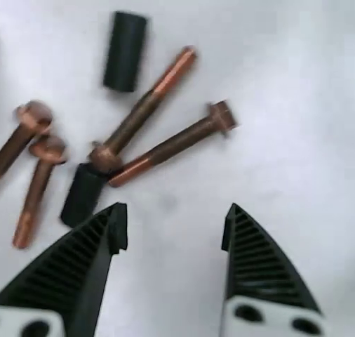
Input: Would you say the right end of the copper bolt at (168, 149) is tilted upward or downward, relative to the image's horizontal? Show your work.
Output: Ends: right (231, 112); left (108, 183)
Result: up
